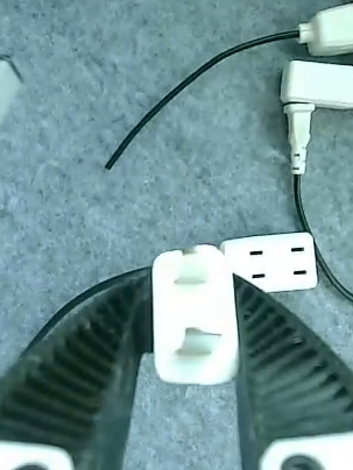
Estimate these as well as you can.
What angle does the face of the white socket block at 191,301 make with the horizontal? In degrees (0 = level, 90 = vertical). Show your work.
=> Normal (right, down, forward): [-0.16, -0.36, -0.92]
Up: [0.02, 0.04, -1.00]
Result: 25°
